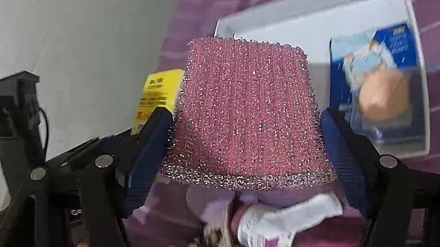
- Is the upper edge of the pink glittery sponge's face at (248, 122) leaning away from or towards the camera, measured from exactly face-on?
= Away.
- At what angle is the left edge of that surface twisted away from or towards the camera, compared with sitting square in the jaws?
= 4° towards.
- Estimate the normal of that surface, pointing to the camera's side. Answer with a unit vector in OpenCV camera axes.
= [0.00, -0.49, -0.87]
